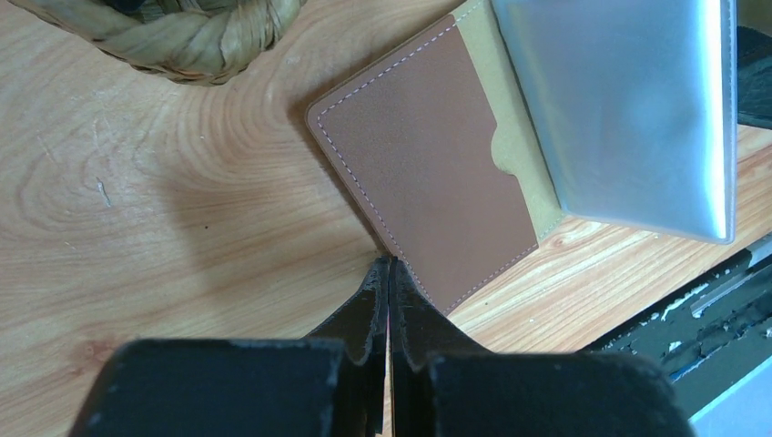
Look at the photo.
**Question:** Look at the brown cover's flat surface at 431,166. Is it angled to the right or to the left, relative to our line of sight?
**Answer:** to the right

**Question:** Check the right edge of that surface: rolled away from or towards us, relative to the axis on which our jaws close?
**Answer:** away from us

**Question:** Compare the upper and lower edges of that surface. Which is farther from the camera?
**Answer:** the lower edge

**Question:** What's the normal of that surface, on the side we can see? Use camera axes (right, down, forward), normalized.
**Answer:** (0.37, 0.26, -0.89)

